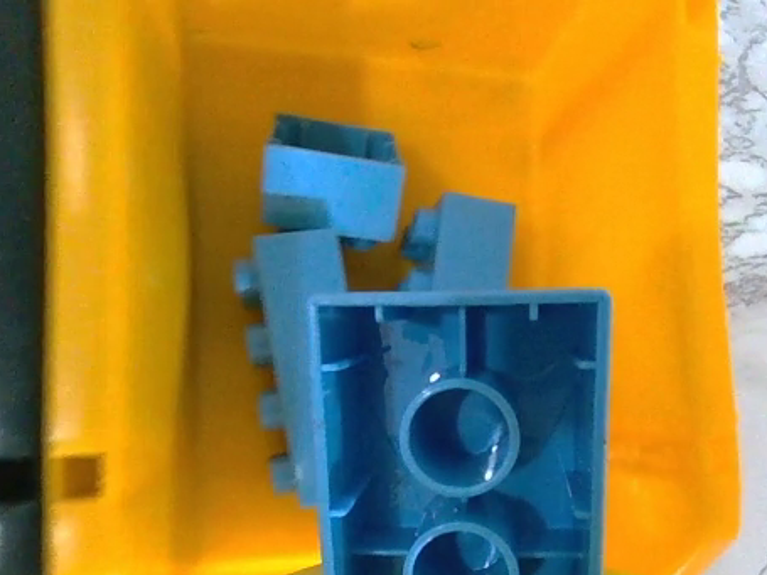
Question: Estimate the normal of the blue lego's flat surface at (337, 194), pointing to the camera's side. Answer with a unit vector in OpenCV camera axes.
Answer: [0.10, 0.12, -0.99]

